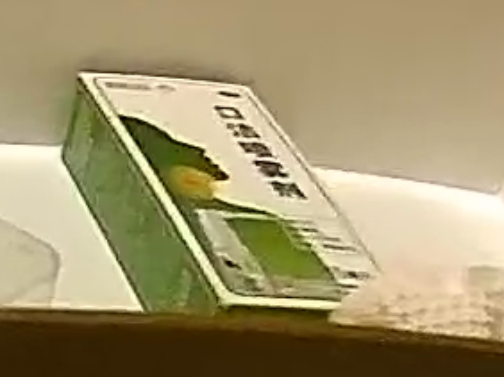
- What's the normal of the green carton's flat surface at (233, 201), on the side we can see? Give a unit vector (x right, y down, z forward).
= x=0.26, y=-0.84, z=-0.48
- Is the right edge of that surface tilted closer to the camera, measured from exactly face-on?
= no
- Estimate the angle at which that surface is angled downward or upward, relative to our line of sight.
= upward by 59°
